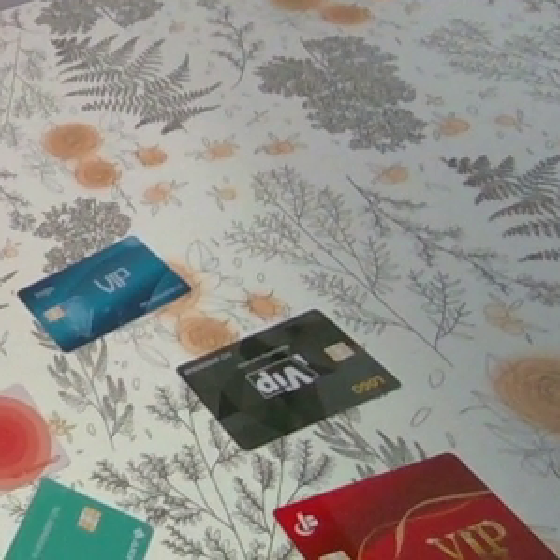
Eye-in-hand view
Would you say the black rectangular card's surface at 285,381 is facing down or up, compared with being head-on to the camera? Up
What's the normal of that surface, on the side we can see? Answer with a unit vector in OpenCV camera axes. x=0.08, y=-0.66, z=-0.75
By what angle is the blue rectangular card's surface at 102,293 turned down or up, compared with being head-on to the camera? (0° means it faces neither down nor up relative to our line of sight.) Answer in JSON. {"direction": "up", "degrees": 40}
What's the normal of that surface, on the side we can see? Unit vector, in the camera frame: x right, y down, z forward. x=0.08, y=-0.66, z=-0.75
